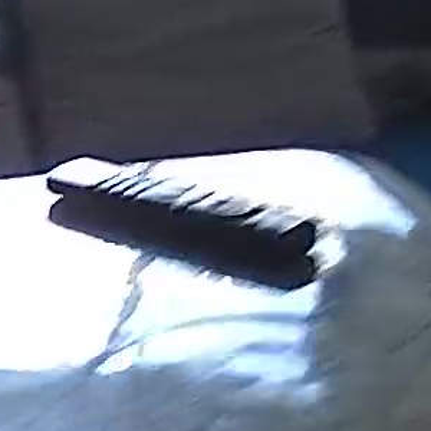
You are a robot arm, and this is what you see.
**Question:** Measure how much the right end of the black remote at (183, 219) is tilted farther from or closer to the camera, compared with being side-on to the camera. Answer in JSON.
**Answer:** {"direction": "closer", "degrees": 37}

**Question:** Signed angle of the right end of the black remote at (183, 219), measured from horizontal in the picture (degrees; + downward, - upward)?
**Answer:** 18

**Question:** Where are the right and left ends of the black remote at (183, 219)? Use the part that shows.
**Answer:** (317, 264) and (47, 177)

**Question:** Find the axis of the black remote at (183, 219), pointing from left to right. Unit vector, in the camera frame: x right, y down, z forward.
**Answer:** (0.78, 0.23, -0.57)

